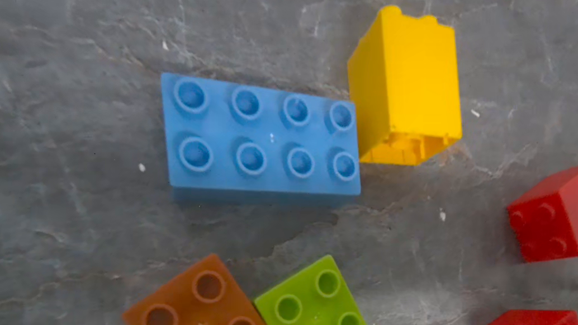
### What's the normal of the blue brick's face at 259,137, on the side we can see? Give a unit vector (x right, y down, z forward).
[0.25, -0.31, -0.92]

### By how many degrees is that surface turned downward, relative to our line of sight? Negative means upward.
-21

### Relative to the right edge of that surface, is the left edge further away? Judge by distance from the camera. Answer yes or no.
no

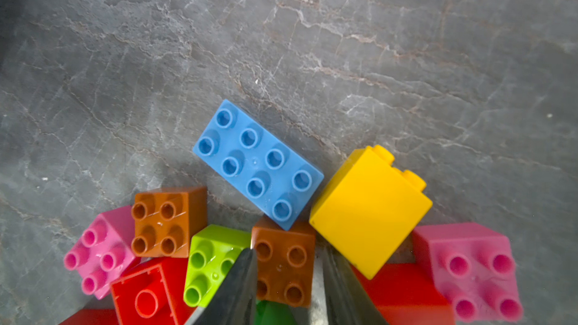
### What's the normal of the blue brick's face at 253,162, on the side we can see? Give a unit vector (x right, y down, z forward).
[-0.16, 0.06, -0.99]

